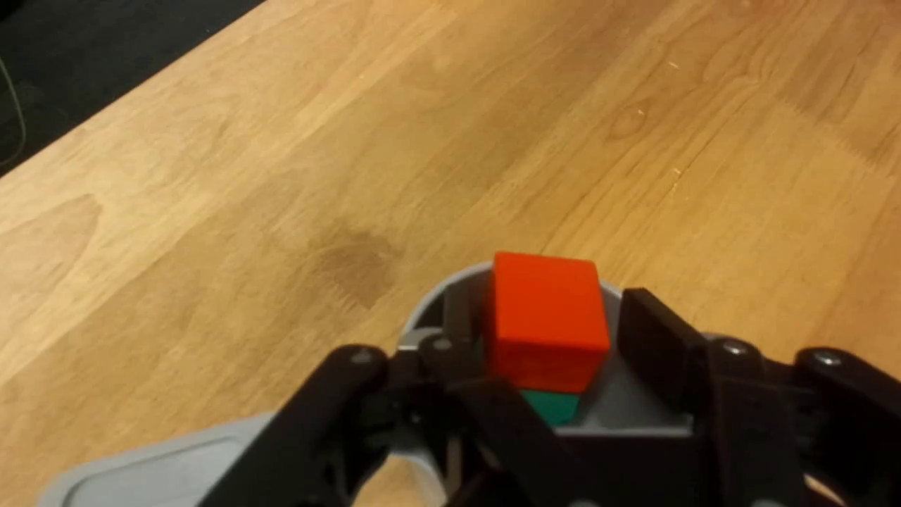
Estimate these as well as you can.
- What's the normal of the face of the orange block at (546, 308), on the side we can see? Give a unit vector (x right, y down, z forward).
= x=0.06, y=-0.72, z=-0.70
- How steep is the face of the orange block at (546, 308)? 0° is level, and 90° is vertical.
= 26 degrees
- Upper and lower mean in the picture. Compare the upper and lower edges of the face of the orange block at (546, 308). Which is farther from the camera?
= The upper edge
